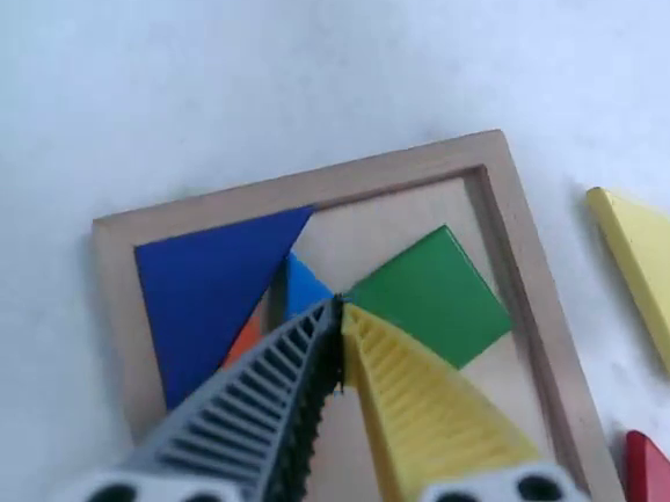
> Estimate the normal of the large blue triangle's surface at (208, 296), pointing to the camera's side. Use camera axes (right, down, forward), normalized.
x=0.09, y=-0.15, z=-0.98
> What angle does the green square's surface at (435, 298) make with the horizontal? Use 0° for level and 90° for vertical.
2°
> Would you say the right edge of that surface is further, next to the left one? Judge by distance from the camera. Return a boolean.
True
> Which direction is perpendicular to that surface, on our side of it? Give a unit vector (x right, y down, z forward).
x=0.09, y=-0.13, z=-0.99
